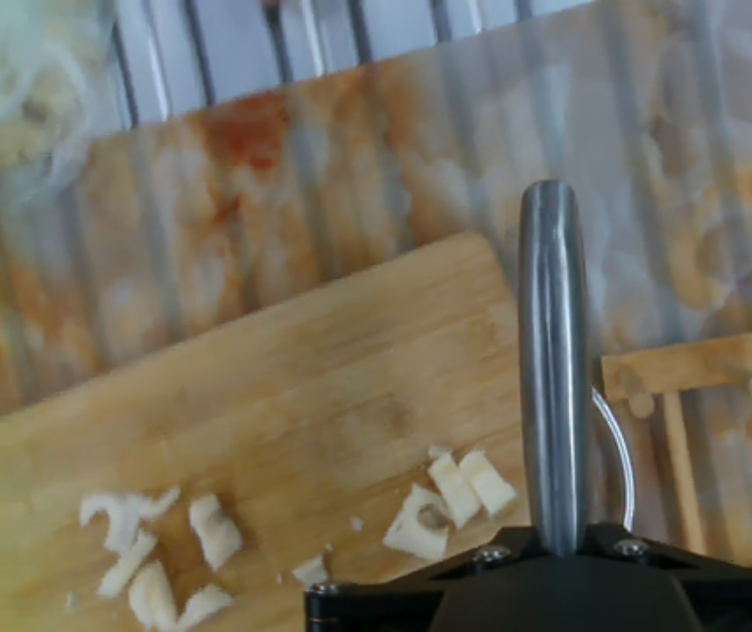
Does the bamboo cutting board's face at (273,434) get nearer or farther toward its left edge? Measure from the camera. farther
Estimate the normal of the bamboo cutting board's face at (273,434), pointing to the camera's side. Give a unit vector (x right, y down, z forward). [-0.26, 0.02, -0.97]
